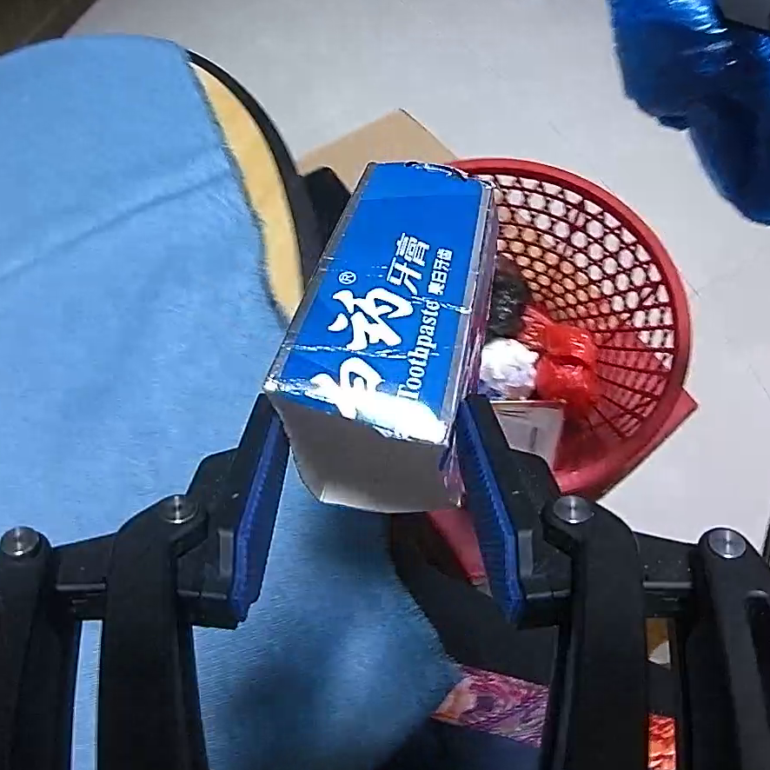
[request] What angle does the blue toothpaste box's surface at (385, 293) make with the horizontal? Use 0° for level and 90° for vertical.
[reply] 13 degrees
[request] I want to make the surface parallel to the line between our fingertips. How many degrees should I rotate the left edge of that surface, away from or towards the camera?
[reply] 0 degrees
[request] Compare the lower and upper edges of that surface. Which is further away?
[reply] the upper edge
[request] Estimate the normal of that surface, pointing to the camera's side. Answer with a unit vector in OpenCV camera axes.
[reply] [0.04, -0.55, -0.84]
